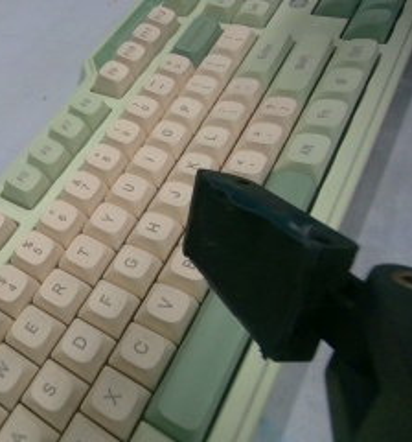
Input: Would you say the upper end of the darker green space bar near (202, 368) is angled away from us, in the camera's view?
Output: yes
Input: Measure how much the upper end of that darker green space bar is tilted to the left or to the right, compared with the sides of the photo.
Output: to the right by 25 degrees
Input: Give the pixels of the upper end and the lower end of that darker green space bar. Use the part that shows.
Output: (233, 302) and (170, 437)
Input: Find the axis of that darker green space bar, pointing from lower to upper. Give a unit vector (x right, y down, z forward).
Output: (0.37, -0.73, 0.57)
